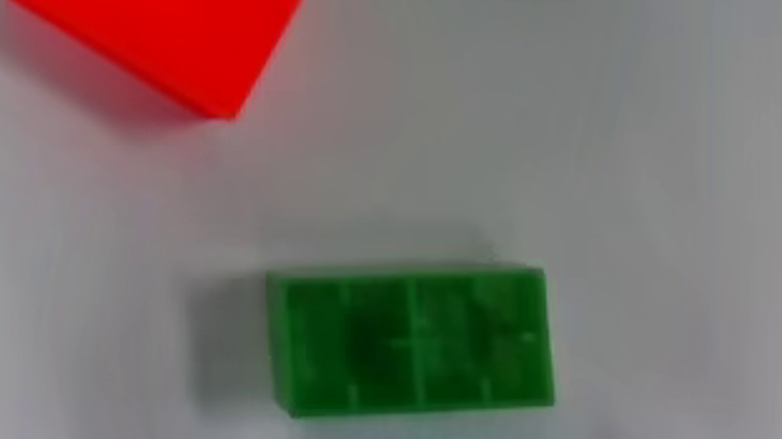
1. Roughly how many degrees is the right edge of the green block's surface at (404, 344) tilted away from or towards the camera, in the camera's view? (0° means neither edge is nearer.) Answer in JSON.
{"direction": "away", "degrees": 11}
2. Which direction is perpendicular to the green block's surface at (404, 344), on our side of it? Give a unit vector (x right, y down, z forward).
x=0.18, y=-0.03, z=-0.98
